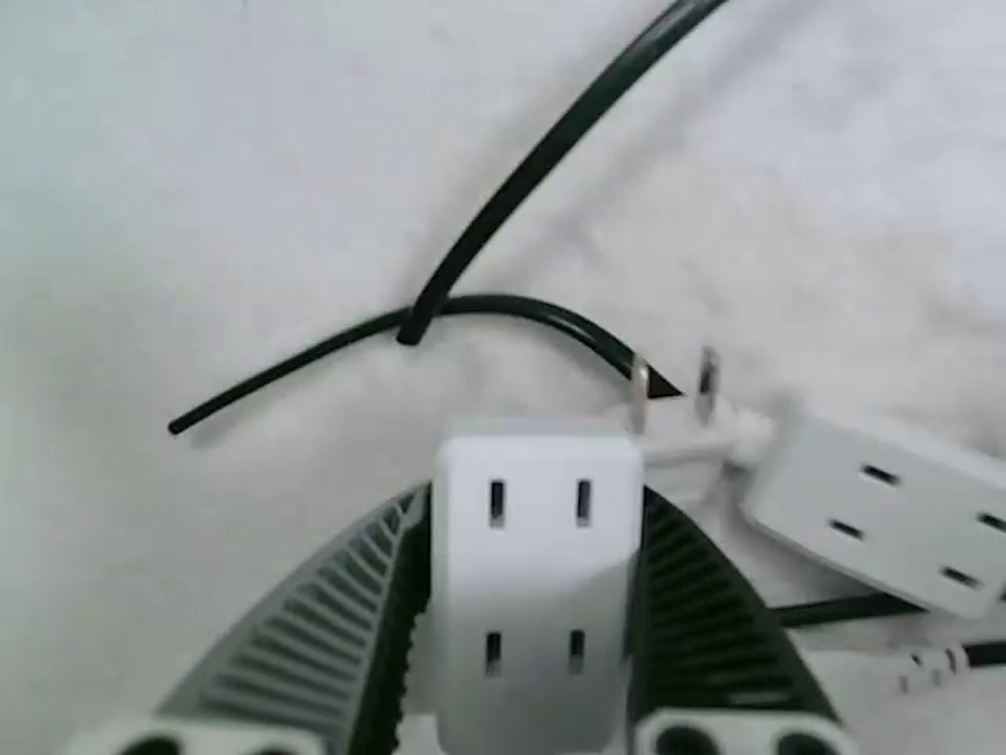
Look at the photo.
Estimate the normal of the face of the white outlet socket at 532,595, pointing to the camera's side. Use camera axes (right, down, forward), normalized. [0.01, 0.13, -0.99]
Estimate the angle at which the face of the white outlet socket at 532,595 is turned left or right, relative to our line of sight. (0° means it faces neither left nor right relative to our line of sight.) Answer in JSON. {"direction": "right", "degrees": 3}
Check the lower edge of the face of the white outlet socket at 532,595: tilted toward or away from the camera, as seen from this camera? Away
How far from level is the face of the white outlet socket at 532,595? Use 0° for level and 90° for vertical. 14°
